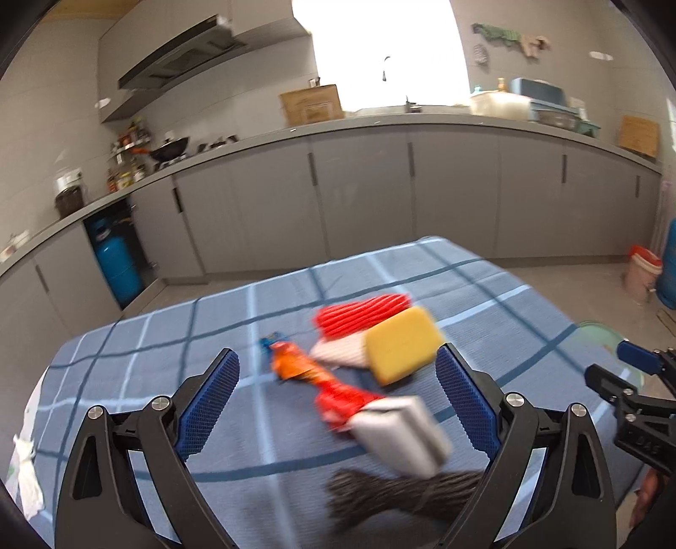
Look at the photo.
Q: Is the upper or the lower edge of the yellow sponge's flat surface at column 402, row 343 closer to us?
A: lower
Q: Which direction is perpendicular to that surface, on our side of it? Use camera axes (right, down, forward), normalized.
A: (-0.13, -0.49, -0.86)
